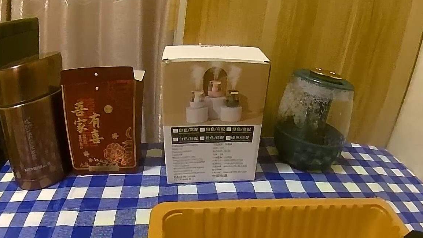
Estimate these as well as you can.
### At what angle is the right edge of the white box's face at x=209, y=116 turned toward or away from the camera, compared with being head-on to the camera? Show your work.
Normal (right, down, forward): (0.09, 0.37, -0.93)
Result: away by 5°

